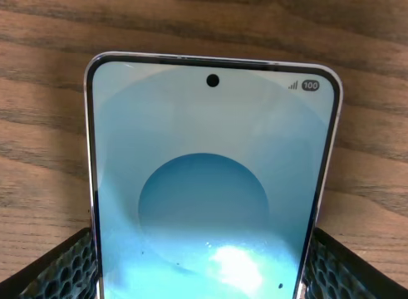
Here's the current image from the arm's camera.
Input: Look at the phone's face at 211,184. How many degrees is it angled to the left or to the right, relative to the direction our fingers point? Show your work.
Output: Normal (right, down, forward): [0.01, 0.29, -0.96]
Fingers: [-0.02, -0.44, 0.90]
Result: to the left by 1°
